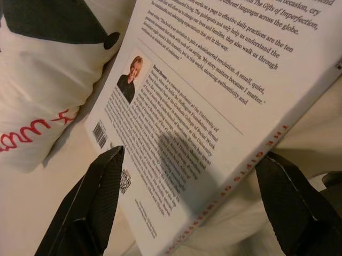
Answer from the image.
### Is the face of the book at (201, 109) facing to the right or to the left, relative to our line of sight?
left

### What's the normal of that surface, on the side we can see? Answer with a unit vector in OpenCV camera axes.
[-0.74, -0.06, -0.66]

